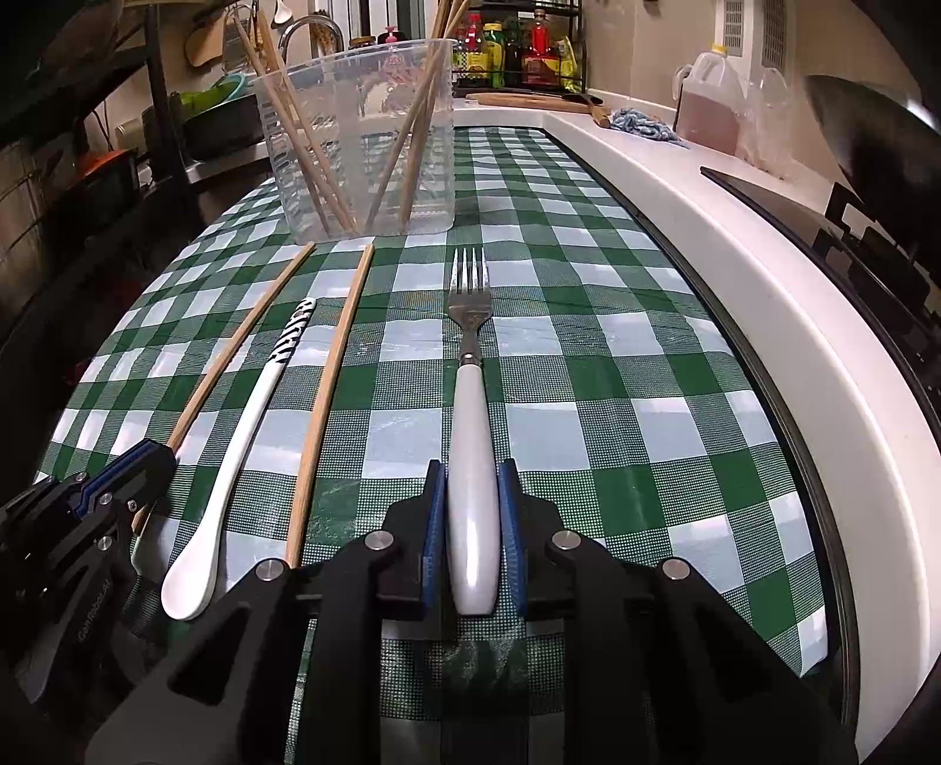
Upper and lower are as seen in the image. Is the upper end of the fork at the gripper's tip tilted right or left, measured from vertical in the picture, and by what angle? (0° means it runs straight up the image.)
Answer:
Left by 1°.
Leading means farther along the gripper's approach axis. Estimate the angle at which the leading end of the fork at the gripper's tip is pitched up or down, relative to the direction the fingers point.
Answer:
Up by 31°.
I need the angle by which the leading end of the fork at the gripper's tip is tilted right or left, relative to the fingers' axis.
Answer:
Left by 1°.
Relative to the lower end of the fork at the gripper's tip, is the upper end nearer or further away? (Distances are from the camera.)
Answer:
Further away.
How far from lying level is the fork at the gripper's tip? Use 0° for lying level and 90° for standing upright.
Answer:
4°.
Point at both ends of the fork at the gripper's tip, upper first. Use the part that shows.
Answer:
x=468, y=247 and x=474, y=615
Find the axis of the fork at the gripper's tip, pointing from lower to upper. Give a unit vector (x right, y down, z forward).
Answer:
[-0.01, -0.71, 0.71]
